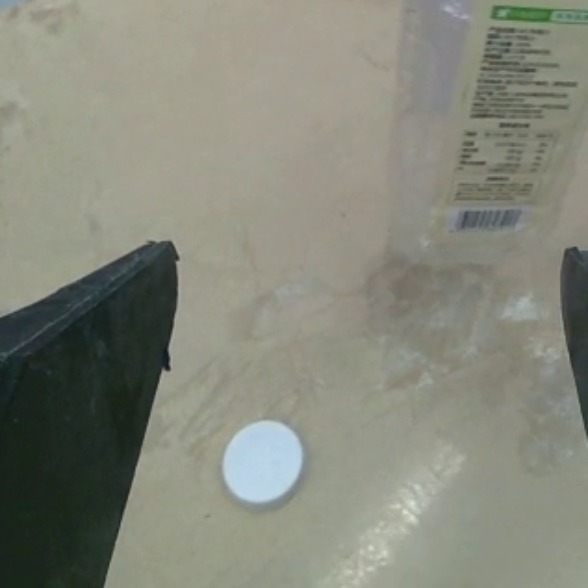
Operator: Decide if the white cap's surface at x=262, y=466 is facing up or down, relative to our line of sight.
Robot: Up
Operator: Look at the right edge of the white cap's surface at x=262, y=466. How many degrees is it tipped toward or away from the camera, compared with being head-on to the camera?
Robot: Toward by 9 degrees
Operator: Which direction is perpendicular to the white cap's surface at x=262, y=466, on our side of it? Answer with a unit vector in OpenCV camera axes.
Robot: x=-0.12, y=-0.46, z=-0.88
